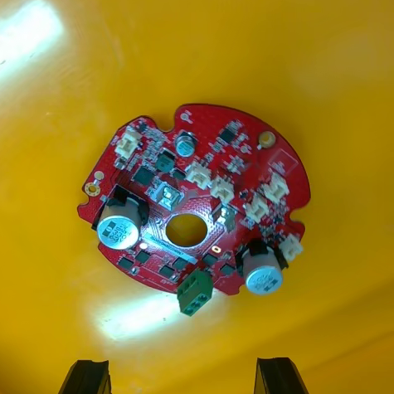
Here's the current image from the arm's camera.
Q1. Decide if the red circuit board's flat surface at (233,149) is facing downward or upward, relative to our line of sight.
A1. downward

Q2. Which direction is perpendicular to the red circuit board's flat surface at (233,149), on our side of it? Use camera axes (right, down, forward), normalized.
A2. [0.06, 0.50, -0.87]

